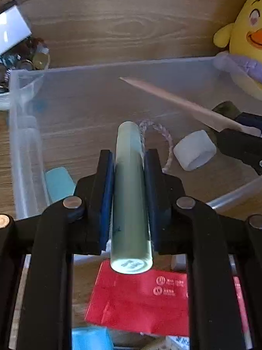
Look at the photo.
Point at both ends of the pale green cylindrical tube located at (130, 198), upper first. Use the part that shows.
(129, 121) and (130, 274)
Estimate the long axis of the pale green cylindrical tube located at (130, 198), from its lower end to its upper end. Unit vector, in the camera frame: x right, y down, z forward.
(-0.01, -0.74, 0.68)
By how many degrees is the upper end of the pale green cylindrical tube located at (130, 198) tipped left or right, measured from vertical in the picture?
0°
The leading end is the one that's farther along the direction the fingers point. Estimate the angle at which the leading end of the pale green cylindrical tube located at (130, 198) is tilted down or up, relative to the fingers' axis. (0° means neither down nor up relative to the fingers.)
up by 13°
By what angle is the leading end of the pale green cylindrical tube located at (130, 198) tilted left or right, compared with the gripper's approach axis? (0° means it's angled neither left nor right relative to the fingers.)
0°
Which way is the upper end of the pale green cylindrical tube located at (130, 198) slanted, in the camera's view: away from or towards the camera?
away
